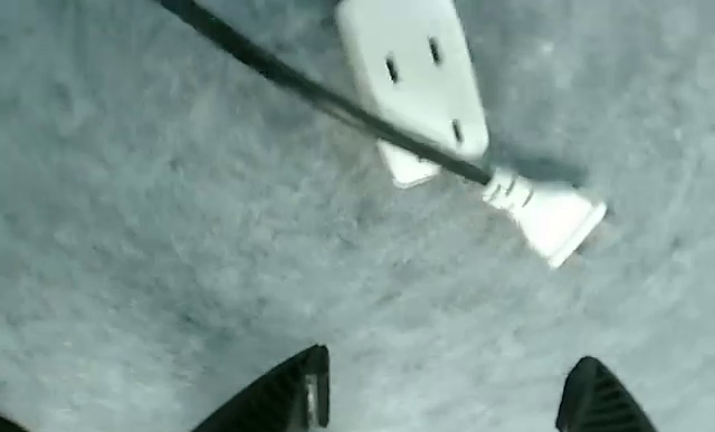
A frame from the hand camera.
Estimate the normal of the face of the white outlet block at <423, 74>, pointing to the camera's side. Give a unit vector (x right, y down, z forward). (0.18, 0.24, -0.95)
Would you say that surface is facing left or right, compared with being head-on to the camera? right
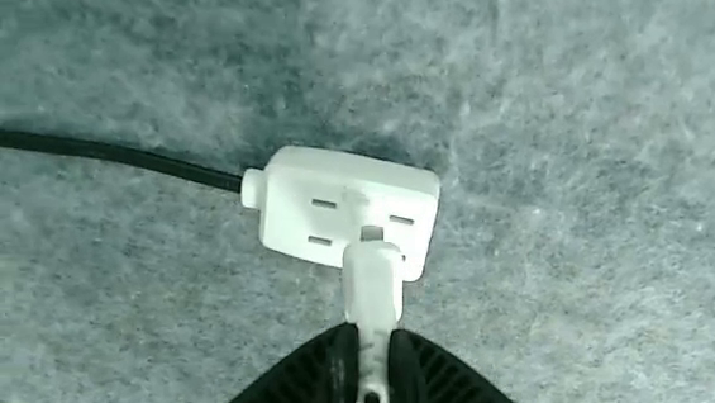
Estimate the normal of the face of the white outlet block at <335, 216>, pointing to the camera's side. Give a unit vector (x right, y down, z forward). (-0.17, 0.38, -0.91)
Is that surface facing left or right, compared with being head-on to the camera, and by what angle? 13° left
